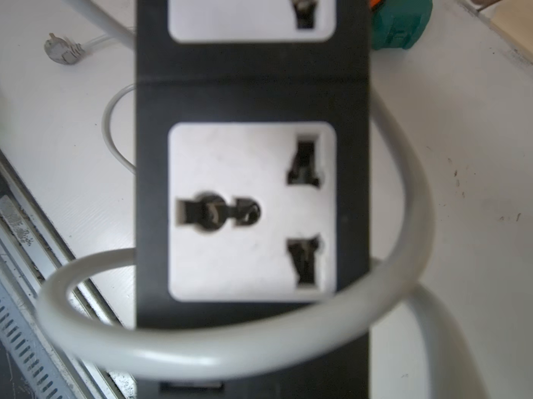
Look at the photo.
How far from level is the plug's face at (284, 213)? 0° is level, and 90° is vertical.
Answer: 8 degrees
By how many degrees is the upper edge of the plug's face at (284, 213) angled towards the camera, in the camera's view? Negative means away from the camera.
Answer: -4
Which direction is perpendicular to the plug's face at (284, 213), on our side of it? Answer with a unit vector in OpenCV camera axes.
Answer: [0.06, -0.11, -0.99]
